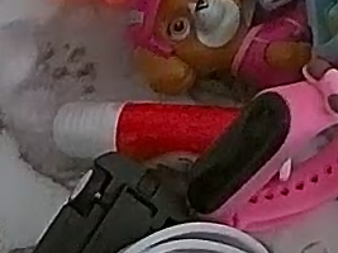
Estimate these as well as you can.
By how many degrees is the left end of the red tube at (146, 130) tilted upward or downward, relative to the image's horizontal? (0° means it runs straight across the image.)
2 degrees downward

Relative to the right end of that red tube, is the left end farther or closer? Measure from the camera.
farther

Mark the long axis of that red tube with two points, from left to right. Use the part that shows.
(53, 133) and (240, 128)

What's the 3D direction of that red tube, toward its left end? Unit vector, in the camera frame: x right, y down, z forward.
x=-0.93, y=0.03, z=0.36

